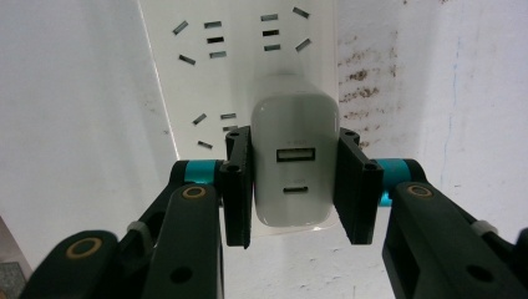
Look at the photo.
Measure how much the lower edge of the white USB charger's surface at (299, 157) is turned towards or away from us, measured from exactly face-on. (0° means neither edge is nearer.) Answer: 20 degrees away.
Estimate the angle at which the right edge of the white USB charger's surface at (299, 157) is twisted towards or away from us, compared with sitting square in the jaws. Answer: 2 degrees away.
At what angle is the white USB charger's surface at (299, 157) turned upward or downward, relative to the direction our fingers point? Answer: 1 degree down.
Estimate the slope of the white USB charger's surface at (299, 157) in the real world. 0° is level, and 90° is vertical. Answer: 4 degrees.
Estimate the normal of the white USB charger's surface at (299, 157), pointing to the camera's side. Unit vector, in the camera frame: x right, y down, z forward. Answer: x=0.04, y=0.31, z=-0.95
